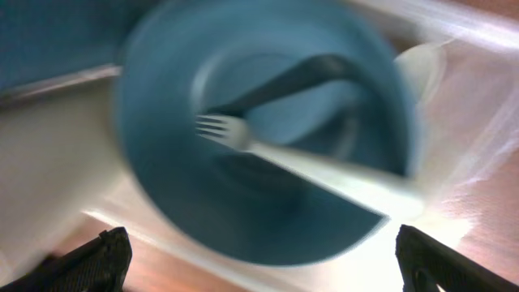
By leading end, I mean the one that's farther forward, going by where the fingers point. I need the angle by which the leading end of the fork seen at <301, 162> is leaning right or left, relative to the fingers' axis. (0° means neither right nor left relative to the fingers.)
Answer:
Left by 45 deg.
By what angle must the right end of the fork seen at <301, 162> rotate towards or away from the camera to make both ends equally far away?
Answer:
Turn it away from the camera by 37 deg.
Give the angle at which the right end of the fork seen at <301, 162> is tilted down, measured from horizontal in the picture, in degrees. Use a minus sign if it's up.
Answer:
23
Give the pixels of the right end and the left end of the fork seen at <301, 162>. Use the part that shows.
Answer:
<421, 213> and <197, 119>
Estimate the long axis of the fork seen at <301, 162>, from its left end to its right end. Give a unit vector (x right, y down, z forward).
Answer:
x=0.71, y=0.30, z=-0.64
